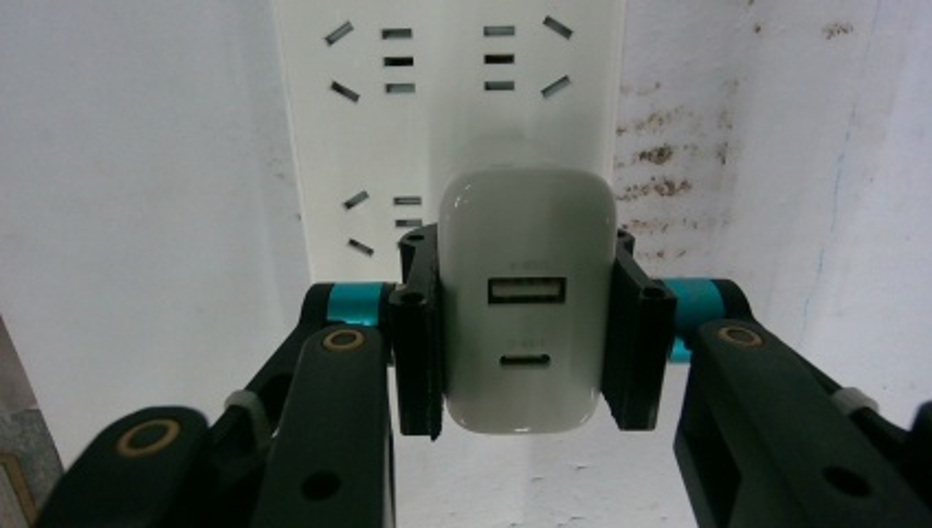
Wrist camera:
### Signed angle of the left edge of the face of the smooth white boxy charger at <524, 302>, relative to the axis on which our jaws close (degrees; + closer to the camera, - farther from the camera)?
0

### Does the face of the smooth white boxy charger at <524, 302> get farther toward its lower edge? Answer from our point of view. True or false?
true

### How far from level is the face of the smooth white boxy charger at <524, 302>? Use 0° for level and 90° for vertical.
5 degrees

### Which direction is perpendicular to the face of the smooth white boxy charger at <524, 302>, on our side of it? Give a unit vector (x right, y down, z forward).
[0.00, 0.28, -0.96]

